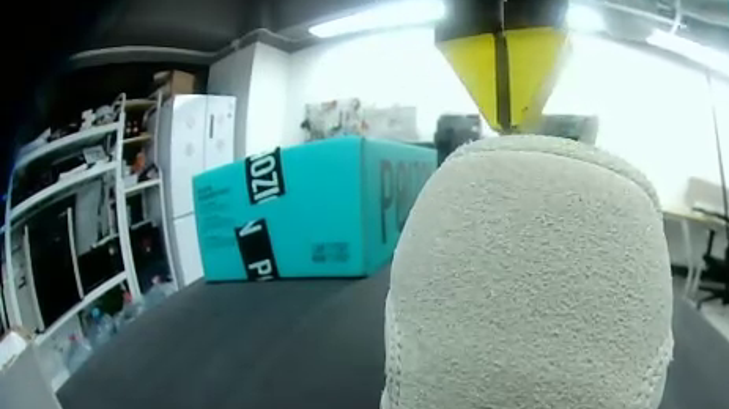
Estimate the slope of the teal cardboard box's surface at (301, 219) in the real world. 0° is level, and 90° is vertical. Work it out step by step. Normal (right, down, forward): [-0.37, 0.13, -0.92]
Up: [-0.05, -0.99, -0.09]
Result: 88 degrees.
